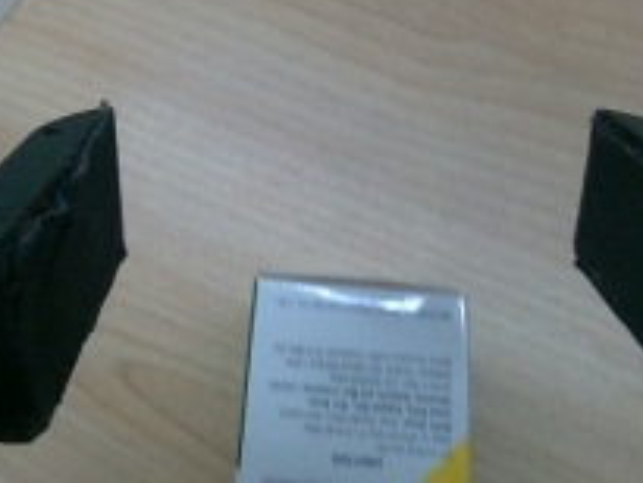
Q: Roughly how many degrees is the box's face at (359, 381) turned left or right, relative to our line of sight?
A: 6° right
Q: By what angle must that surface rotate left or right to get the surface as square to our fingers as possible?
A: turn it 1° left
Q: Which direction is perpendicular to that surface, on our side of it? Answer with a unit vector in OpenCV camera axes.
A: [0.06, -0.18, -0.98]
